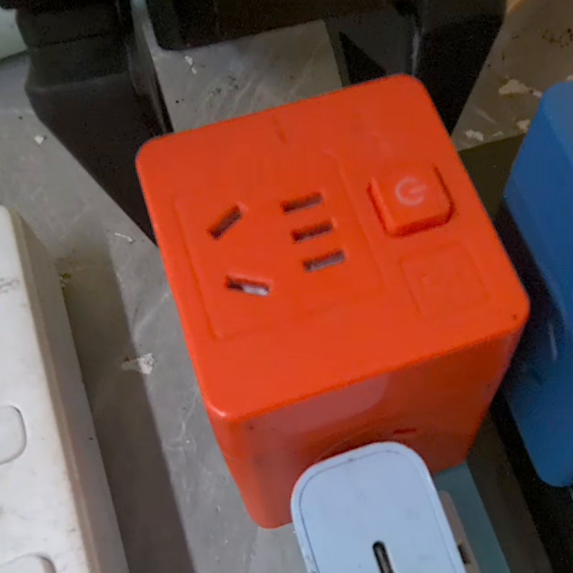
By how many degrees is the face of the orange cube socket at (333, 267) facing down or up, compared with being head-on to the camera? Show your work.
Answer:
Normal (right, down, forward): (-0.06, -0.60, -0.80)
Result: Up by 38°.
